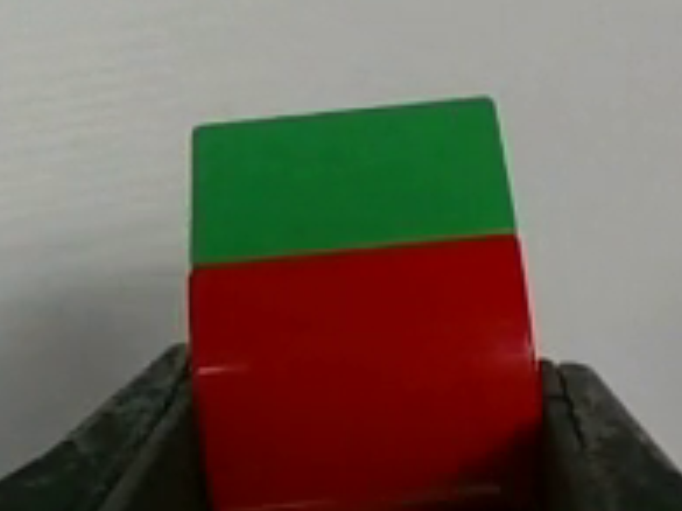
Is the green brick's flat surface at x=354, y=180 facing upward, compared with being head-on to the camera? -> Yes.
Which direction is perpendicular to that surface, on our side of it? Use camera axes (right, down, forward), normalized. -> x=-0.07, y=-0.62, z=-0.78
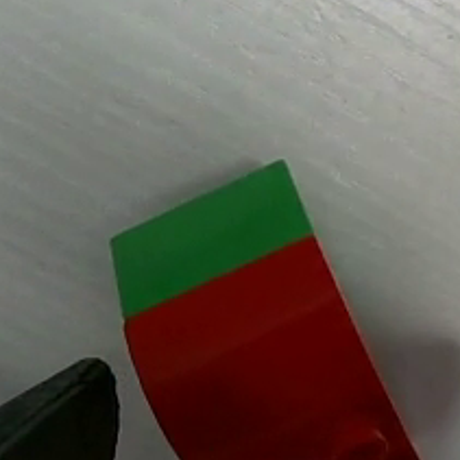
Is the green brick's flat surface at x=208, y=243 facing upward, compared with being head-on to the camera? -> Yes.
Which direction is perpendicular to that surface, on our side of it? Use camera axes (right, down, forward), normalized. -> x=-0.38, y=-0.76, z=-0.54
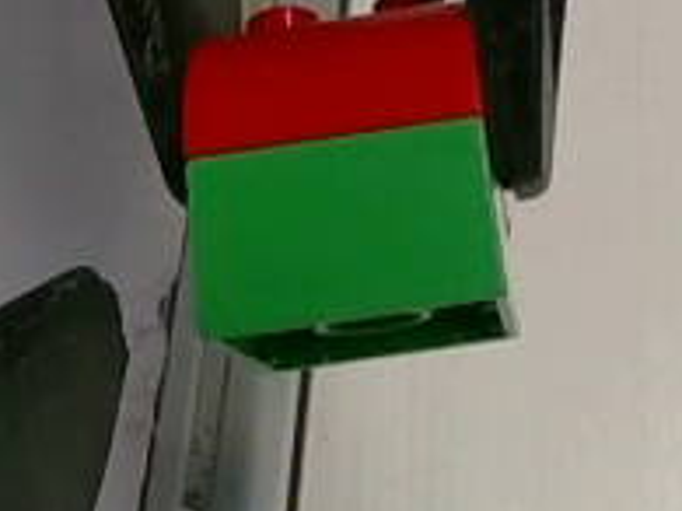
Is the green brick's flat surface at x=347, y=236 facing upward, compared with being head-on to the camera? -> Yes.
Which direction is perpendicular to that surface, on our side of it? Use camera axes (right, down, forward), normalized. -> x=-0.18, y=-0.19, z=-0.96
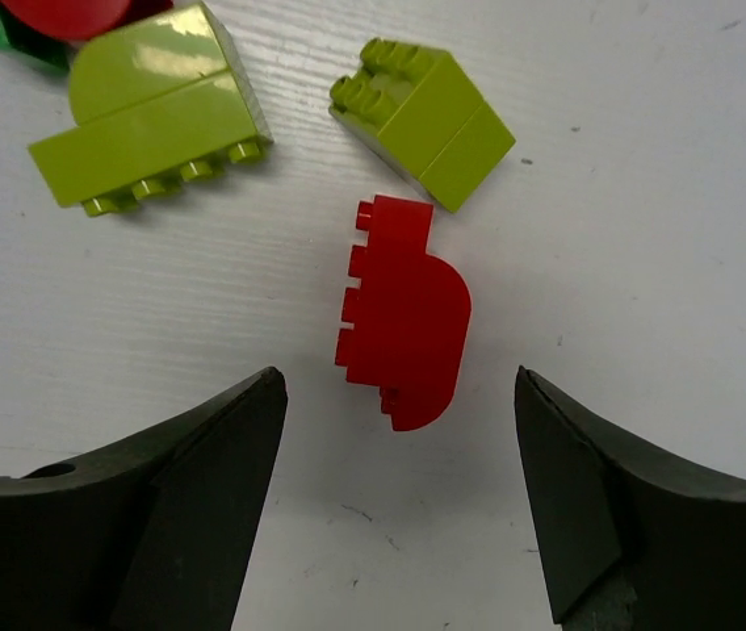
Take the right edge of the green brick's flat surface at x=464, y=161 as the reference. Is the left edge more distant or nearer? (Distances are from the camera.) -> Nearer.
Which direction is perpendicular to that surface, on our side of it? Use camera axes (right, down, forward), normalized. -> x=0.36, y=0.50, z=-0.79
